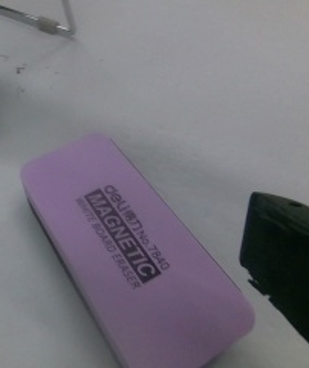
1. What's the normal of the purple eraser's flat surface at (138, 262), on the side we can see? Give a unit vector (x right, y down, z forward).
(0.14, -0.57, -0.81)
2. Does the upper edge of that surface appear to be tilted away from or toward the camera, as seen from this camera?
Away from the camera
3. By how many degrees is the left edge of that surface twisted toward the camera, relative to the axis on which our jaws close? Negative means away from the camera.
-5
